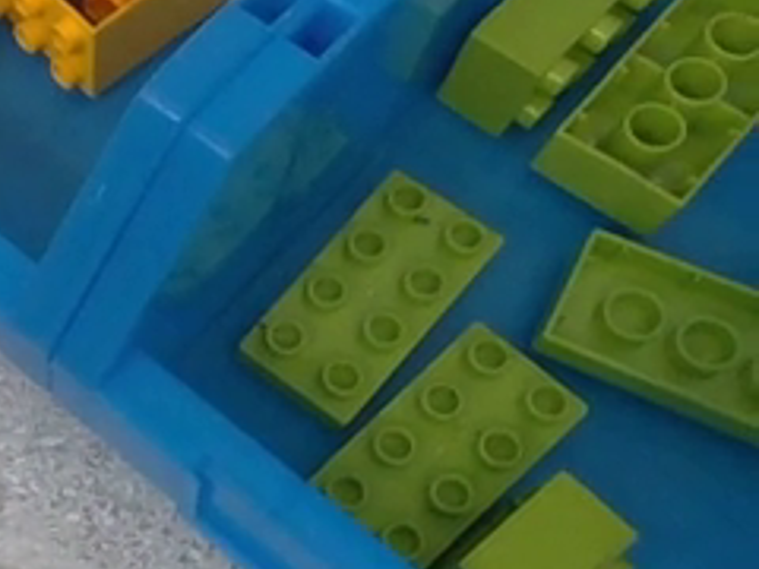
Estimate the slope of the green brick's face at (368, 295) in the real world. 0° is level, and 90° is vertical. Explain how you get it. Normal (right, down, forward): (0.25, -0.34, -0.91)
Up: (0.23, -0.37, -0.90)
Result: 2°
